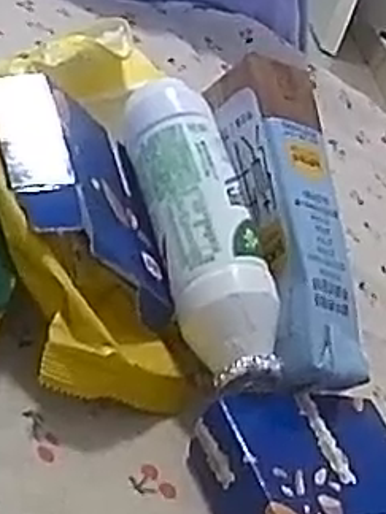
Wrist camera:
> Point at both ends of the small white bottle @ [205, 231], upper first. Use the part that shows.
[147, 81] and [251, 384]
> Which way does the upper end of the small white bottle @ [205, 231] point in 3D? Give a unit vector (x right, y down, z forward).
x=-0.28, y=-0.85, z=0.44
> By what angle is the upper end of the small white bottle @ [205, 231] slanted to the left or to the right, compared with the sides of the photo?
19° left
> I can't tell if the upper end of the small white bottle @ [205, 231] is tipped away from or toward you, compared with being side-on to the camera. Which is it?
away
